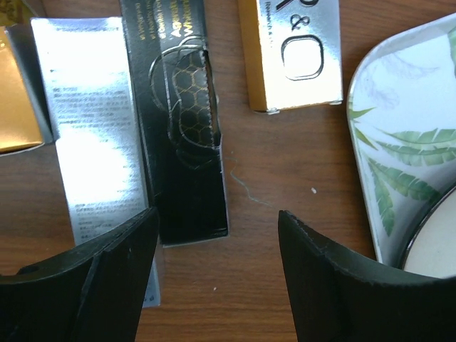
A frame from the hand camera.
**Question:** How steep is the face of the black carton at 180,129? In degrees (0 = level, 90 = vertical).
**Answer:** 6°

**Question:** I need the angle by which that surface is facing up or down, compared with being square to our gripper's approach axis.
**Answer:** up by 32°

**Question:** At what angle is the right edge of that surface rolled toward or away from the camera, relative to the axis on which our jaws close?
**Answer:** away by 1°

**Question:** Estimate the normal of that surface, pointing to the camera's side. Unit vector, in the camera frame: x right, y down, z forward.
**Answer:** (0.01, 0.27, -0.96)

